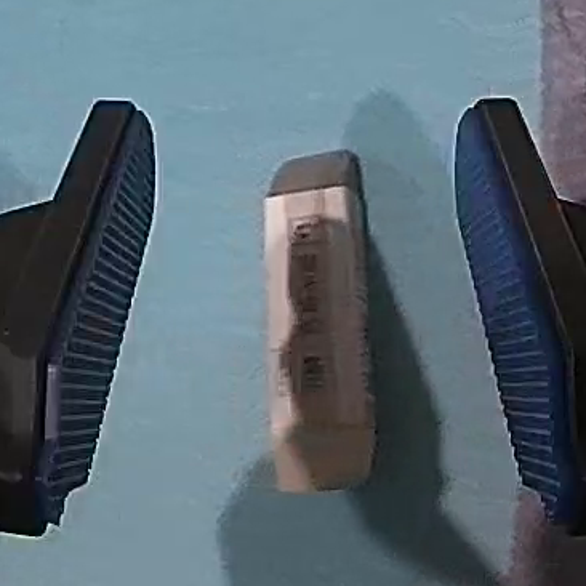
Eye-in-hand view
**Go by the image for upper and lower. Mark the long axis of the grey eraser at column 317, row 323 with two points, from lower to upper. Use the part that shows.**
column 327, row 491 and column 308, row 153

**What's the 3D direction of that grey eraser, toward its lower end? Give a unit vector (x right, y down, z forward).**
(0.04, 0.97, -0.26)

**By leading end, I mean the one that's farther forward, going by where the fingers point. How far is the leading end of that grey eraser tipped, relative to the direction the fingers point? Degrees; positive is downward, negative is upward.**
-36

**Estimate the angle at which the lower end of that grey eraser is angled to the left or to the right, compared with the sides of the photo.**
right by 3°

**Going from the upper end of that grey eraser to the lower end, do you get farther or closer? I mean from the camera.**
closer

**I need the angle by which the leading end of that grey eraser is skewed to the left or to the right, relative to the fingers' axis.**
left by 4°

